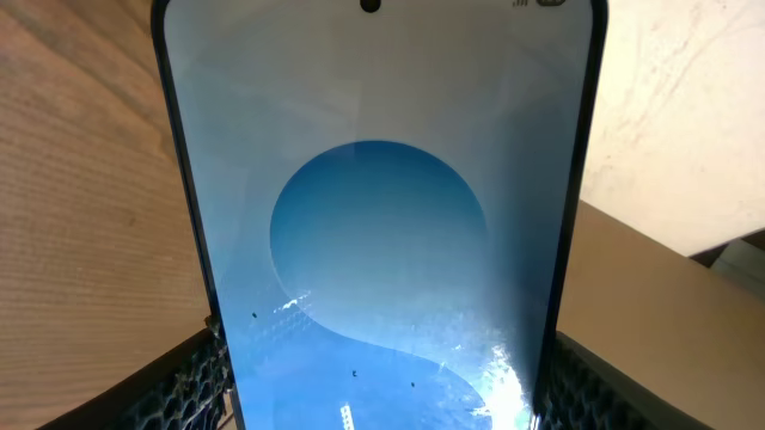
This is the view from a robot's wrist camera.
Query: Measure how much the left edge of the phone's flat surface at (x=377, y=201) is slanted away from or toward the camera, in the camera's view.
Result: 5° away from the camera
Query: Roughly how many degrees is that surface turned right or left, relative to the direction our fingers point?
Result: 4° left
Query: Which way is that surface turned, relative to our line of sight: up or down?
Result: down
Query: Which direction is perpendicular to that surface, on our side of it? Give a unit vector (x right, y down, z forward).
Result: x=-0.08, y=0.34, z=-0.94
